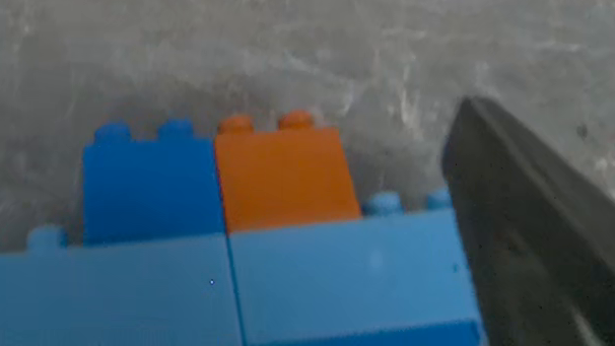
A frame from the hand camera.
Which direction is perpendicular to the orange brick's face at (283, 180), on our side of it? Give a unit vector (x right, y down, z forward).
(0.23, -0.34, -0.91)
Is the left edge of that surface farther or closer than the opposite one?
Closer
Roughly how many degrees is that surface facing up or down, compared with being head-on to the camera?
20 degrees up
